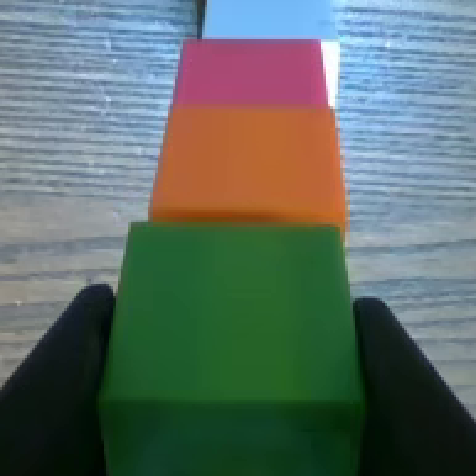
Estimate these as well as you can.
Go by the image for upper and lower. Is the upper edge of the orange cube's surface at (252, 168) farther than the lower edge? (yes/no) Yes
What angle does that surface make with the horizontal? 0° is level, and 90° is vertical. 88 deg
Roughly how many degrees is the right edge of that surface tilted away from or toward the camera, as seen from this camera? 0 deg
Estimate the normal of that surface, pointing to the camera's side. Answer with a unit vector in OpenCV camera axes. [-0.01, -0.74, -0.67]
